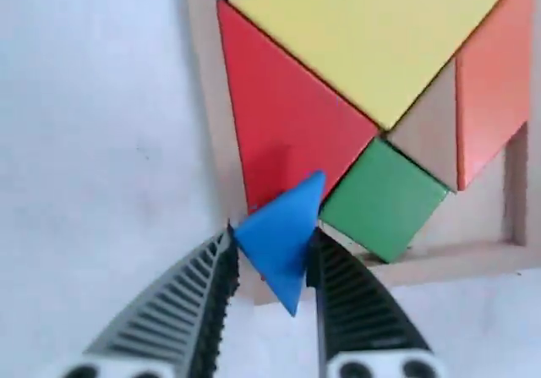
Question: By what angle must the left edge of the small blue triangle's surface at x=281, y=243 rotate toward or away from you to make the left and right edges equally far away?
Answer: turn it away from me by 11°

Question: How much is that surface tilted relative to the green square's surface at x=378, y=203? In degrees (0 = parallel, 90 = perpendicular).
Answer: 7°

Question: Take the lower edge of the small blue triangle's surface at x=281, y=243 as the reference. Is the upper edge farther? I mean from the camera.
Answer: no

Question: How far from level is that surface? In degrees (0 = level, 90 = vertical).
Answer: 7°

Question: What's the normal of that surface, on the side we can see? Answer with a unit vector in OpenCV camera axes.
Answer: (0.14, 0.28, -0.95)

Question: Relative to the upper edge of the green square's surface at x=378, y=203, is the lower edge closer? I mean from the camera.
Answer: no

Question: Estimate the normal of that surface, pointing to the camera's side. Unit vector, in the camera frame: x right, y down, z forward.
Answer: (0.02, 0.28, -0.96)

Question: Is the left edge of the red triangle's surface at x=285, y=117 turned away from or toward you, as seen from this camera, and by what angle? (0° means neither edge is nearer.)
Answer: toward me by 3°

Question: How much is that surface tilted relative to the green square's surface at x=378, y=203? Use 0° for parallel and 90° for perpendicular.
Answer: 1°

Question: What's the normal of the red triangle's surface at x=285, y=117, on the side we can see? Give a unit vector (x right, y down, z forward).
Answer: (0.01, 0.27, -0.96)

